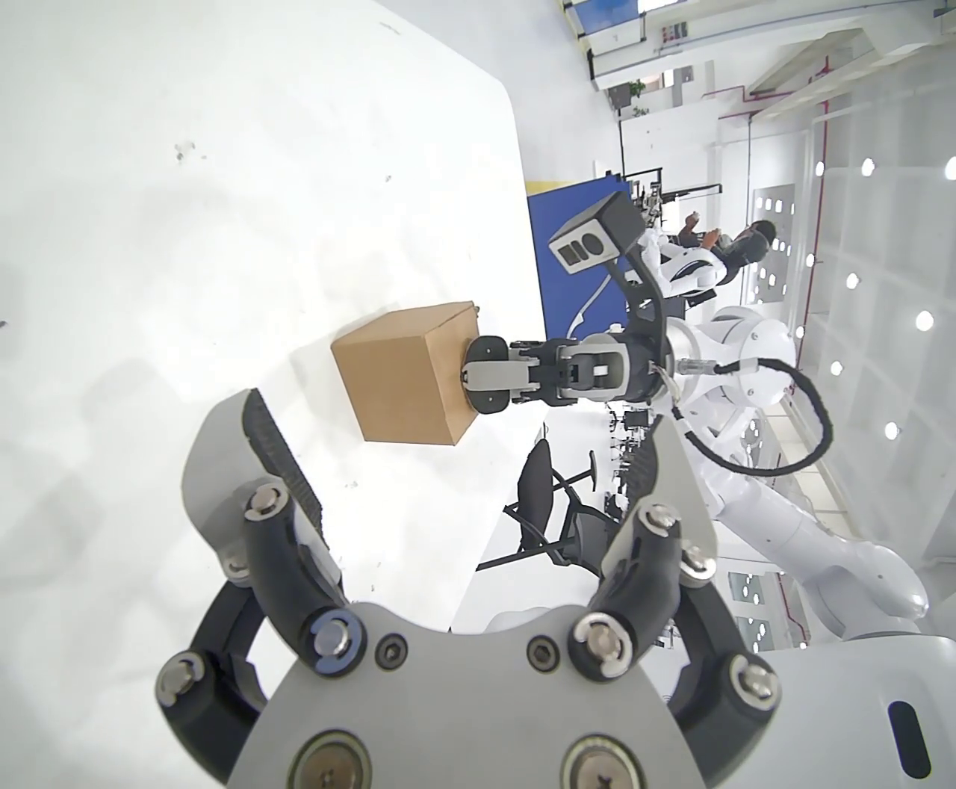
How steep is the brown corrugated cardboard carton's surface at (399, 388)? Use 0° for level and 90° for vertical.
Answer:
88°
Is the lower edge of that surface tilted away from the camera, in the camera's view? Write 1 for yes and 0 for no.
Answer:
1
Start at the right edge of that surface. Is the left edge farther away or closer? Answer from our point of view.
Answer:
farther away
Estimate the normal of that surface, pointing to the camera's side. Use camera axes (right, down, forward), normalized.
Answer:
(-0.33, 0.42, -0.84)
